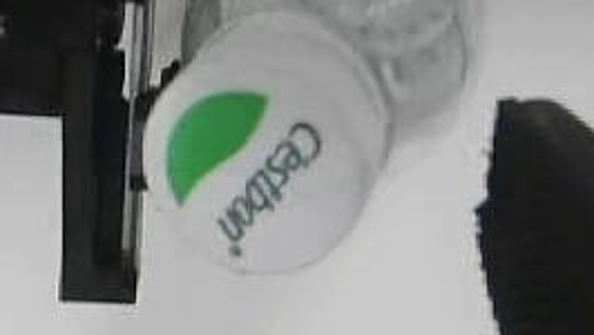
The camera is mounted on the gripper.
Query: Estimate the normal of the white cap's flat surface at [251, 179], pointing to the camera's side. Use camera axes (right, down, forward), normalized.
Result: [-0.17, 0.34, -0.93]
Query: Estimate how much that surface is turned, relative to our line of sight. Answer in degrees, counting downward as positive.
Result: 21
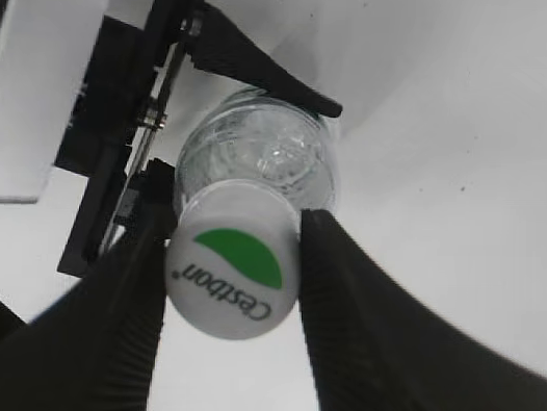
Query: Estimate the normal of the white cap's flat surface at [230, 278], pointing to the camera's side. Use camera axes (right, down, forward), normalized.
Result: [0.08, 0.29, -0.95]
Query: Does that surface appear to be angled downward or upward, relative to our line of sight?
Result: Down.
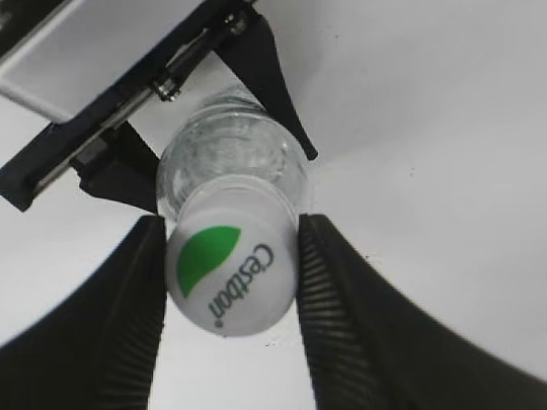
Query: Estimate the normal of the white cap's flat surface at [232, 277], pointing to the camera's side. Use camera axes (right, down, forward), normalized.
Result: [-0.06, 0.25, -0.97]
